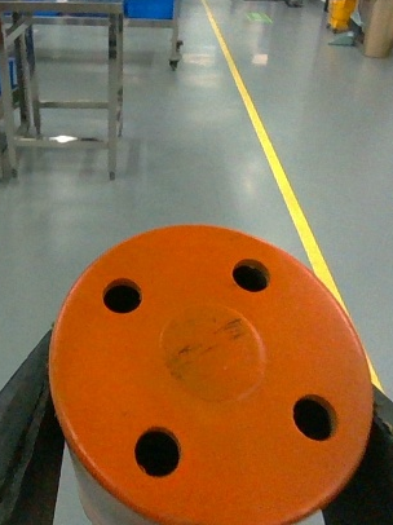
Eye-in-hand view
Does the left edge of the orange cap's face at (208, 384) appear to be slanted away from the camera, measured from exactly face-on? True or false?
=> false
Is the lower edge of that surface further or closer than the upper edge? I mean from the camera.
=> closer
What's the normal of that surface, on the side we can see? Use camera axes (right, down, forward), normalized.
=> x=0.13, y=-0.39, z=-0.91
